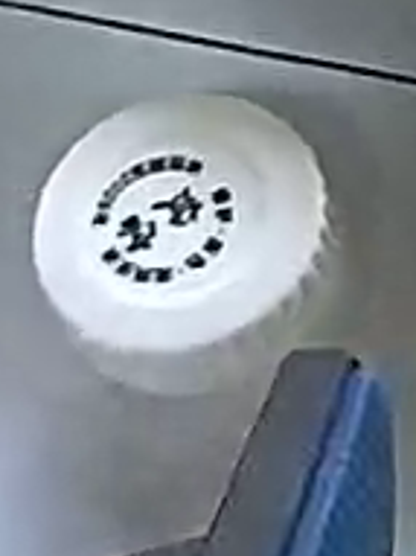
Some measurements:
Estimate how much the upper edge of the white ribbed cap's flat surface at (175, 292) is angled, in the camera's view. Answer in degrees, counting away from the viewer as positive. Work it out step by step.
Normal (right, down, forward): (-0.26, -0.49, -0.83)
Result: 30

